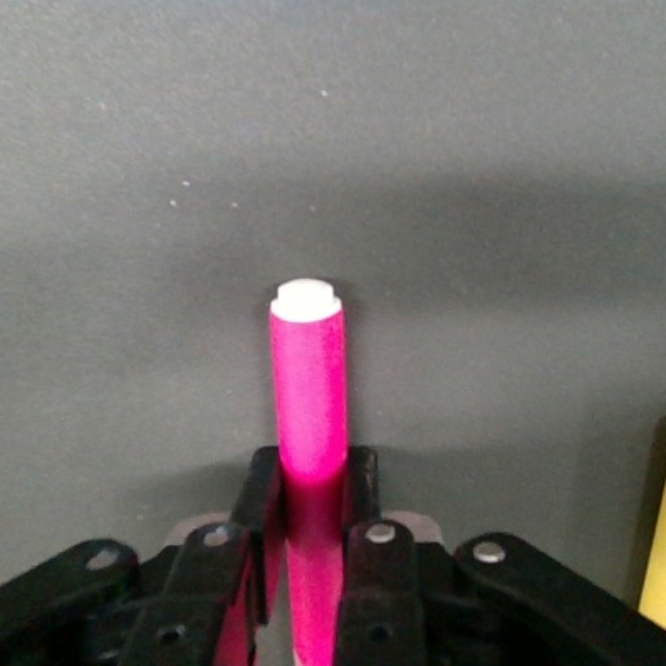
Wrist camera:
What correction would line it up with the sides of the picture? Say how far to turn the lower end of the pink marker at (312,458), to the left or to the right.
Turn it left by 2°
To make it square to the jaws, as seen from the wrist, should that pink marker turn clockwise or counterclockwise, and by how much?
0°
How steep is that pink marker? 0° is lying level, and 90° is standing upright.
0°
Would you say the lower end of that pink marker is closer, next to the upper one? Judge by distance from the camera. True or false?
False
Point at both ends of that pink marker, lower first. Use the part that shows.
(321,665) and (304,279)
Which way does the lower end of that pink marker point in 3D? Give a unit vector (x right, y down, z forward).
[0.03, 0.93, 0.36]
